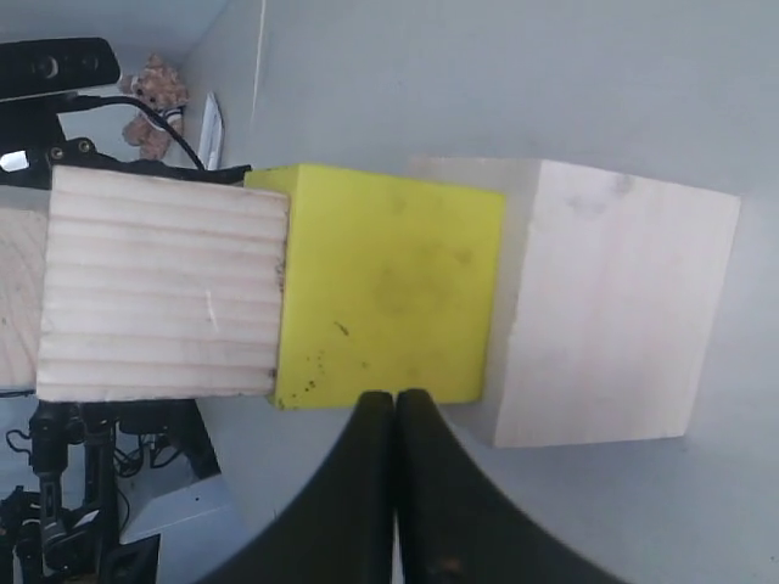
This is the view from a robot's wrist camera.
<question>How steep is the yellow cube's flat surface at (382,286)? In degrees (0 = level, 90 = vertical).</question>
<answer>88 deg.</answer>
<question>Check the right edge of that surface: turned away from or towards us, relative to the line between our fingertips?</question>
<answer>Away from us.</answer>
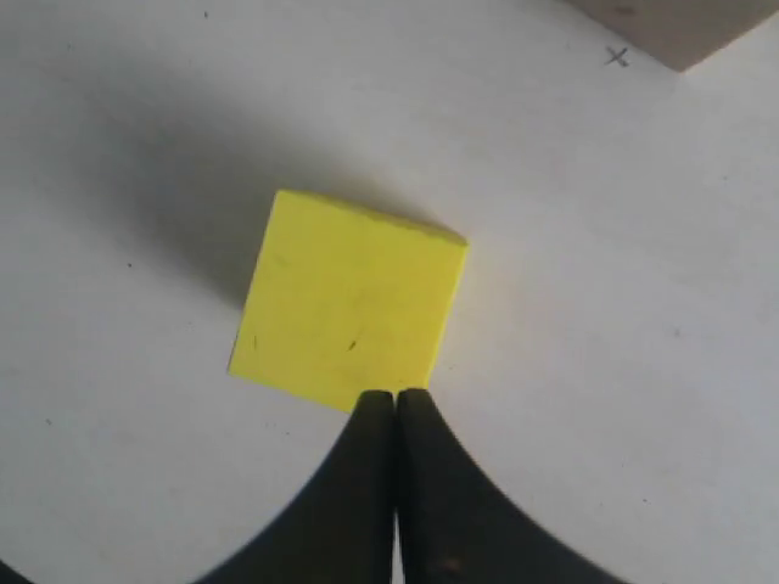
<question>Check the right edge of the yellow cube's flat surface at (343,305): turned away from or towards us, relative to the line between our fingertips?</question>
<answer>Towards us.</answer>
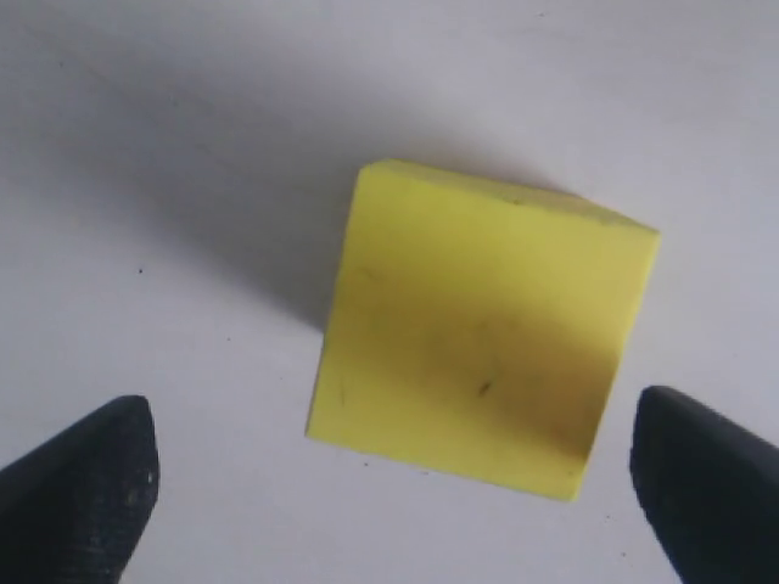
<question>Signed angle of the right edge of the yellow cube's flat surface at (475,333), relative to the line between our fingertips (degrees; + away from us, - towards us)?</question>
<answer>-7</answer>
